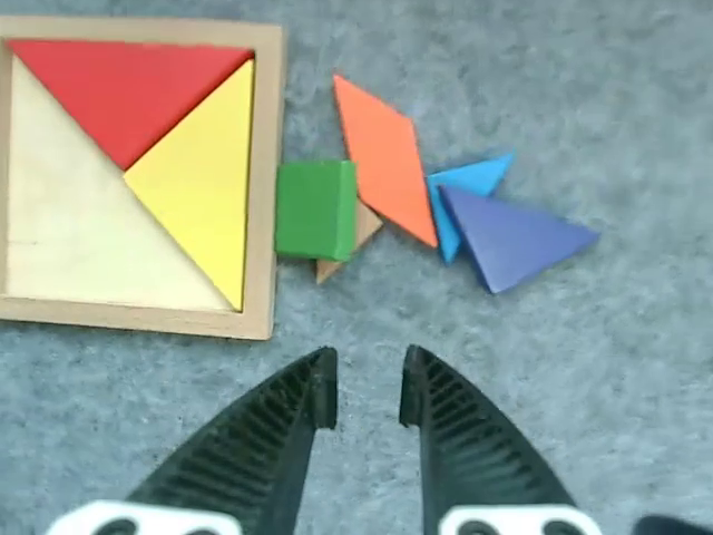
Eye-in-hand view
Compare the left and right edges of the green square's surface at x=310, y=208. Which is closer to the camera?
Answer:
Right.
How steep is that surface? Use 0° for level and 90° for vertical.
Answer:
33°.
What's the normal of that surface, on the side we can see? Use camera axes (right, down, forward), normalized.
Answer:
(-0.59, 0.01, -0.81)
